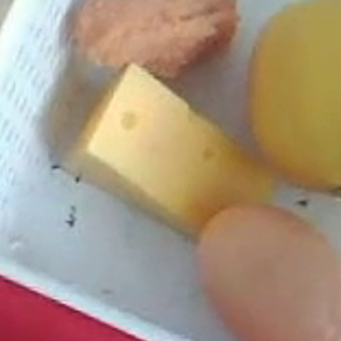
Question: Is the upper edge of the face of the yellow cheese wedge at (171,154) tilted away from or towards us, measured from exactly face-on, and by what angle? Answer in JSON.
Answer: {"direction": "towards", "degrees": 5}

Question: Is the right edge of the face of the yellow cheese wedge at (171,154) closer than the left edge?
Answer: no

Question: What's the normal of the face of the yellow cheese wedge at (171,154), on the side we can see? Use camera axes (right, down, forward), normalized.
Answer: (0.47, 0.09, -0.88)

